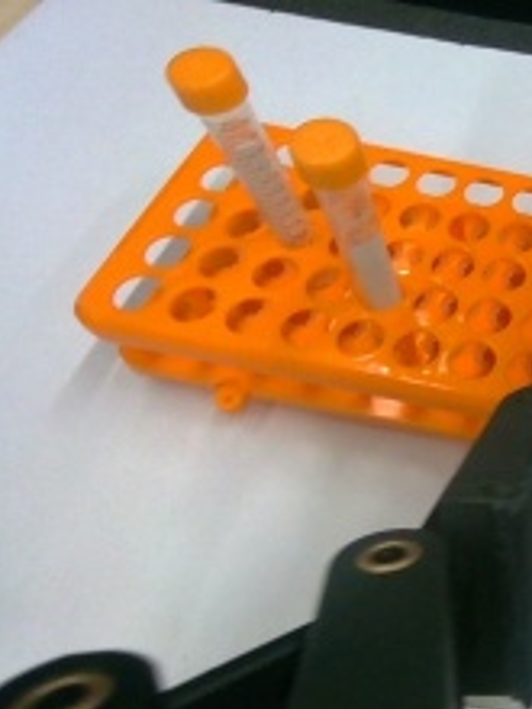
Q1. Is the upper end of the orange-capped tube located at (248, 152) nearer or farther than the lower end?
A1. nearer

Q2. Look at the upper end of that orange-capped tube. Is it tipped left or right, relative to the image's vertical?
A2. left

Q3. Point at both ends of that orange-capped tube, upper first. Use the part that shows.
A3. (189, 49) and (300, 243)

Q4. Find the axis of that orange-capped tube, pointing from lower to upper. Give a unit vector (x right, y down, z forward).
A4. [-0.35, -0.48, -0.80]

